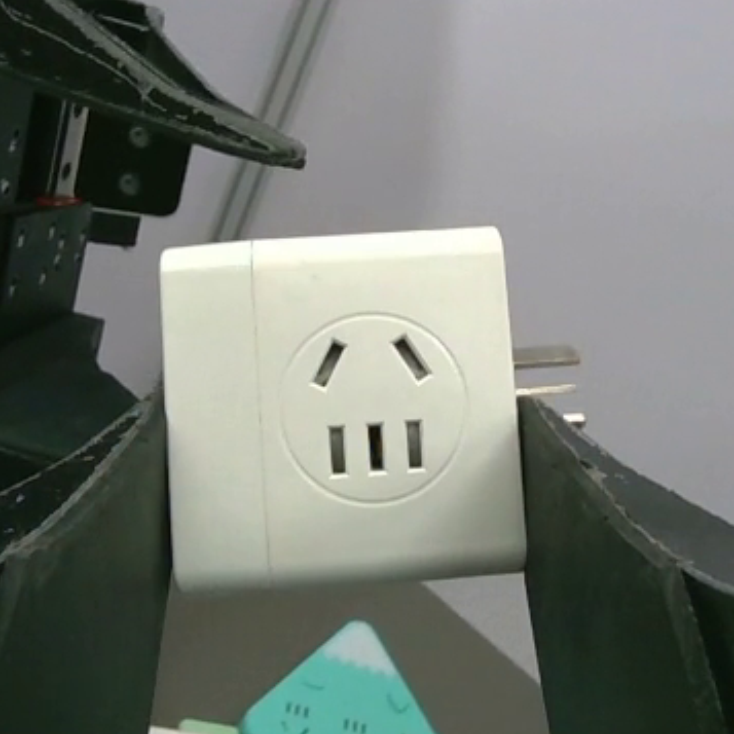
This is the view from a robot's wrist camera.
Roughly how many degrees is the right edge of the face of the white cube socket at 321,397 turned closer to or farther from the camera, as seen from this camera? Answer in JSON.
{"direction": "farther", "degrees": 2}

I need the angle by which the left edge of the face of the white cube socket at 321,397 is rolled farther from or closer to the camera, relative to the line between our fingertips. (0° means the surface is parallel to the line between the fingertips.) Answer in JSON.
{"direction": "closer", "degrees": 4}

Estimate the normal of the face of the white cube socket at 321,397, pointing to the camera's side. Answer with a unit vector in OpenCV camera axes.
[0.08, -0.01, -1.00]

